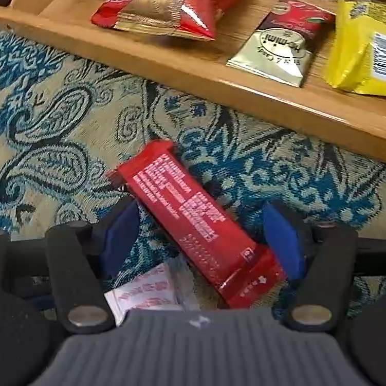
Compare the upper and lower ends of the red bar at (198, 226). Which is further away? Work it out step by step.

Ends: upper (134, 152); lower (263, 296)
Axis, lower to upper (right, down, forward): [-0.64, -0.72, 0.27]
Result: the upper end

